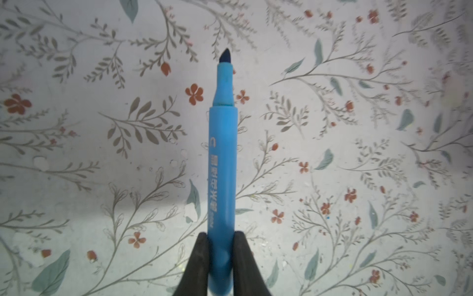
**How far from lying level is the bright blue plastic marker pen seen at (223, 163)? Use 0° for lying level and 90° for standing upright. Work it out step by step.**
Ends: upper (224, 48); lower (220, 295)
Axis, lower to upper (right, down, forward): (0.02, -1.00, -0.04)
Up: (0.30, -0.01, -0.95)
Result: 3 degrees.

